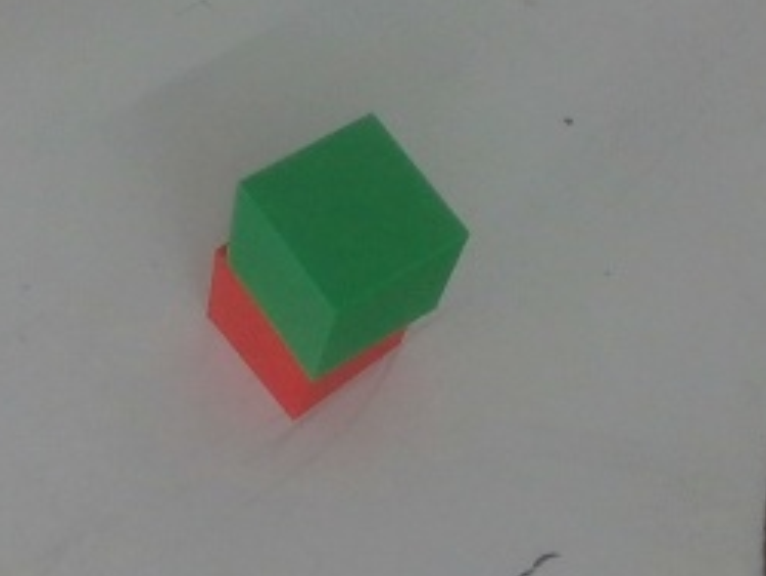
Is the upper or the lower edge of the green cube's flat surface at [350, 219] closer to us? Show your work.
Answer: Normal (right, down, forward): (0.19, -0.35, -0.92)
Result: lower
